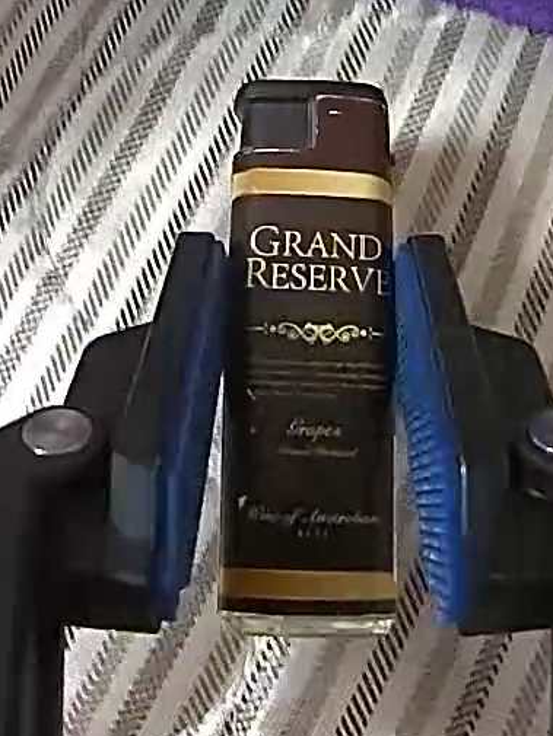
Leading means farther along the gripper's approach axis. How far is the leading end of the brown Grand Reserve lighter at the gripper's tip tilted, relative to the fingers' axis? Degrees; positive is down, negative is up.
-46
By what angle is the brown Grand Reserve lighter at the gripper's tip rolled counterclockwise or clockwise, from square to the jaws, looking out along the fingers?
1 degree clockwise
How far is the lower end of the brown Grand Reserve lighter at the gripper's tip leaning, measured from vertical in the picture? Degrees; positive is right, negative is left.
-1
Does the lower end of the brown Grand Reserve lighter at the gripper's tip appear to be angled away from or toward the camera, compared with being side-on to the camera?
toward the camera
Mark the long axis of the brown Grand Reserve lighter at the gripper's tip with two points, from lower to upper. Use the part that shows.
(307, 633) and (312, 82)
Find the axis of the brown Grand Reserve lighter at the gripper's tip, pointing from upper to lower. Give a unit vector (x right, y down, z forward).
x=-0.02, y=0.99, z=-0.14
